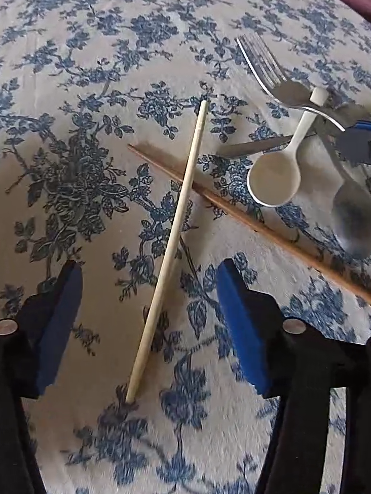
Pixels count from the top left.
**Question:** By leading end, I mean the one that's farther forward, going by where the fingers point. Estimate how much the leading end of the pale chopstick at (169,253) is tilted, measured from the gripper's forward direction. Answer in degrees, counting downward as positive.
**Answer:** -46

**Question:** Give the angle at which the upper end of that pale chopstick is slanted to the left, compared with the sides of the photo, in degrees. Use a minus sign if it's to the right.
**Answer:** -14

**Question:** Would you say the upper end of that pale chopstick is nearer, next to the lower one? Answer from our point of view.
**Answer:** Nope

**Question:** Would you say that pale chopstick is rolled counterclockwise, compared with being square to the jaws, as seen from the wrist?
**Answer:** Nope

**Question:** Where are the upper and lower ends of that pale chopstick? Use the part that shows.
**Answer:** (205,100) and (128,403)

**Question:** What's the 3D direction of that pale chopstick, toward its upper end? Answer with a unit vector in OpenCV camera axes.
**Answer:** (0.21, -0.92, 0.32)

